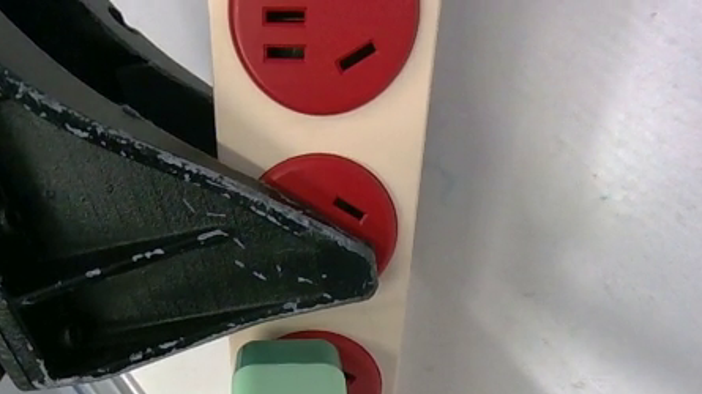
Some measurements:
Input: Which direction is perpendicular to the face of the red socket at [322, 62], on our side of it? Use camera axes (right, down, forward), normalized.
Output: x=0.08, y=0.31, z=-0.95
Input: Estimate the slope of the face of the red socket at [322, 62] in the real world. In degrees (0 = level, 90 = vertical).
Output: 43 degrees.
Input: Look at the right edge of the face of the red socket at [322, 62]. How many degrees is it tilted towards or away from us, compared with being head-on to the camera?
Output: 3 degrees away from us.
